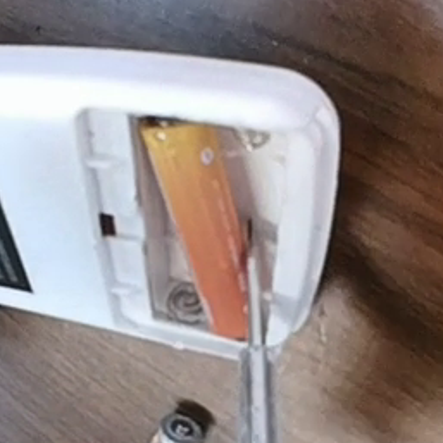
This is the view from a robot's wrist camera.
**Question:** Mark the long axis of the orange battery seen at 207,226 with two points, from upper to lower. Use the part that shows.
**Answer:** 176,113 and 239,340

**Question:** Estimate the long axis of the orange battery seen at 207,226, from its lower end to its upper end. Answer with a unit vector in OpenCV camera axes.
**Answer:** (-0.20, -0.79, -0.57)

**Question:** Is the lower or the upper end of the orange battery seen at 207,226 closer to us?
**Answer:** the upper end

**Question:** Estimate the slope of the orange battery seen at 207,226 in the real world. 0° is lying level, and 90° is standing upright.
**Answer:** 27 deg

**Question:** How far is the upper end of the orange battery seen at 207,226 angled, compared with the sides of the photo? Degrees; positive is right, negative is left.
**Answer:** -15

